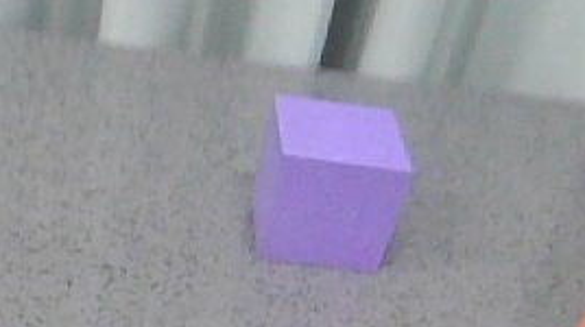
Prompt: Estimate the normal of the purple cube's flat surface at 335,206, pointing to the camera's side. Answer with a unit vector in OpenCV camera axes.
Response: (0.09, 0.52, -0.85)

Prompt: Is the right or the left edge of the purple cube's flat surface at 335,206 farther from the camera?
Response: Right.

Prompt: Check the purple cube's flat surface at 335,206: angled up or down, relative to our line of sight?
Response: Down.

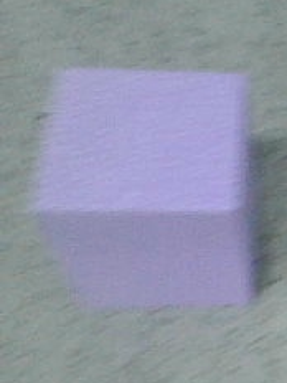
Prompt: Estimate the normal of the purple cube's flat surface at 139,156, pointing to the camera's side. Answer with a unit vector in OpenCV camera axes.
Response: (-0.19, -0.62, -0.76)

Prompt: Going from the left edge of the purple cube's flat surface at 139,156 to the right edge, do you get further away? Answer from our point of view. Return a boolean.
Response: False

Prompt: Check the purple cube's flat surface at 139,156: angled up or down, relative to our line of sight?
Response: Up.

